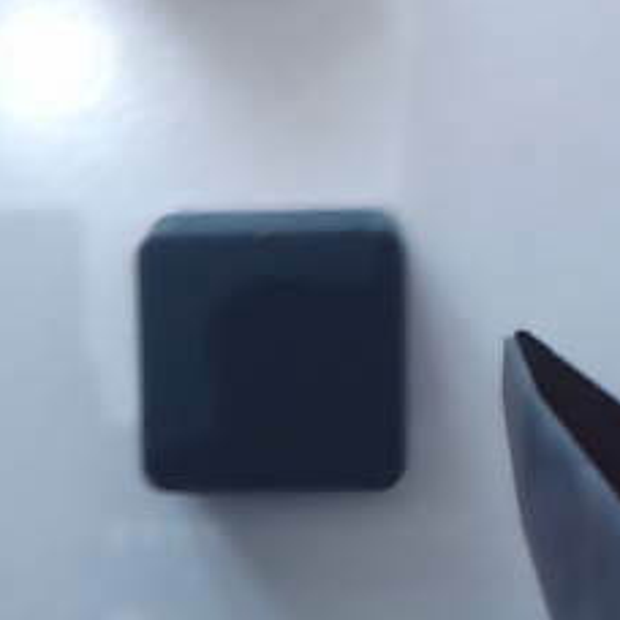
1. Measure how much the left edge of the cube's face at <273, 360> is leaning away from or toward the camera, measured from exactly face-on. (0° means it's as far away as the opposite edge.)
away from the camera by 10°
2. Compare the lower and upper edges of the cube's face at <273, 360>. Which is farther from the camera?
the lower edge
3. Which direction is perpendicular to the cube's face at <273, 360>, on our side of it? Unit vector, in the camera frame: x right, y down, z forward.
x=-0.14, y=0.22, z=-0.97
